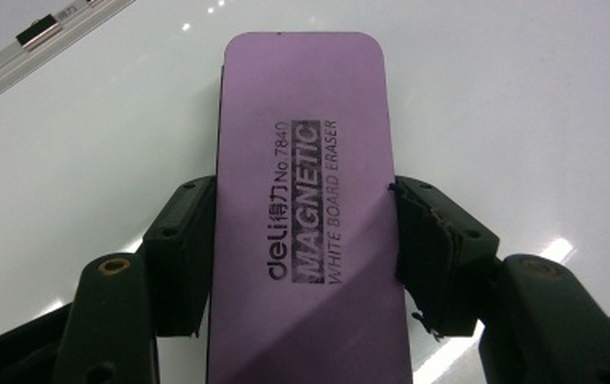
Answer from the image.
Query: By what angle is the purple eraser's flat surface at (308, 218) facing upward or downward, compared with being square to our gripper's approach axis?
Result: Up by 34 degrees.
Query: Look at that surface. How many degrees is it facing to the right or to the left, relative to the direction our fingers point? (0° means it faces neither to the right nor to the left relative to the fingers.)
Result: Left by 1 degree.
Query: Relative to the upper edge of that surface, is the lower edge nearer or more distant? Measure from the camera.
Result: Nearer.
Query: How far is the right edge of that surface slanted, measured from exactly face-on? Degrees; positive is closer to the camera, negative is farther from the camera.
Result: -5
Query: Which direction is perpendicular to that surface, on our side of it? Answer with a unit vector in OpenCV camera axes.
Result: x=0.07, y=-0.28, z=-0.96
